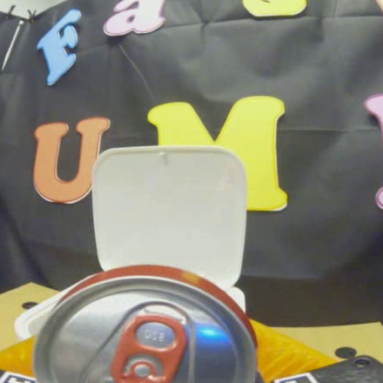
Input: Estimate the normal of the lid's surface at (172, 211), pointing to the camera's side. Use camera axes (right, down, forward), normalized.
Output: (-0.16, 0.03, -0.99)
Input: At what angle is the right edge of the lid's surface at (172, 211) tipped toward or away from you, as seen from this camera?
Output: 13° toward
